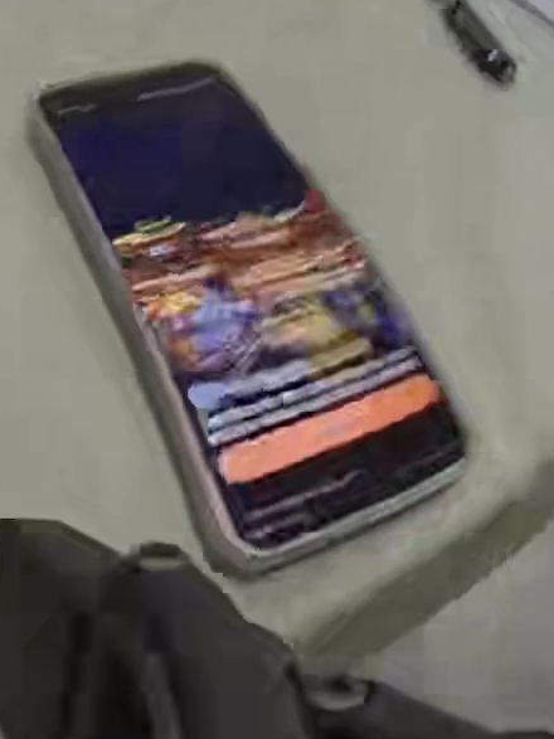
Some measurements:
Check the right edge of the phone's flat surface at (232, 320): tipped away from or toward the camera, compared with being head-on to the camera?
away from the camera

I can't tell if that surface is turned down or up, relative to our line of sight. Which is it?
up

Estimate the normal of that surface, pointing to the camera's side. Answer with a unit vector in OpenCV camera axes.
x=0.33, y=-0.52, z=-0.79

